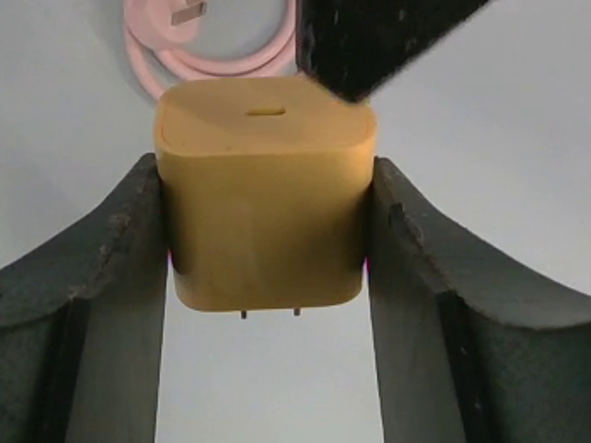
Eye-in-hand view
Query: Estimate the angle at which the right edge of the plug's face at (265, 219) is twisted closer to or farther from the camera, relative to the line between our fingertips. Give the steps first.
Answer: Normal (right, down, forward): [0.07, 0.56, -0.83]
Line between the fingertips: [1.00, -0.01, 0.02]
Result: Farther by 3°.
